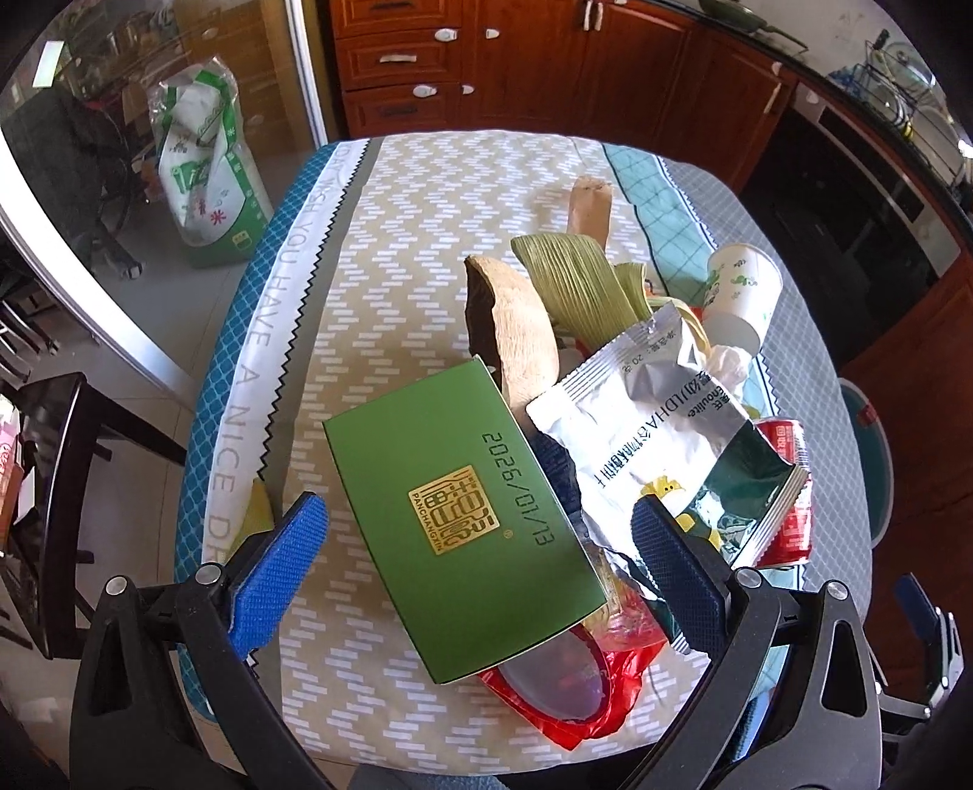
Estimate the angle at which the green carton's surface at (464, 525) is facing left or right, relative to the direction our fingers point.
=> 1 degree right
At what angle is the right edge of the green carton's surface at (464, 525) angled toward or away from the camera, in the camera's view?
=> 0 degrees
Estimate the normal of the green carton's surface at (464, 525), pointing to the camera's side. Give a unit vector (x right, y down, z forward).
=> x=0.06, y=-0.40, z=-0.91
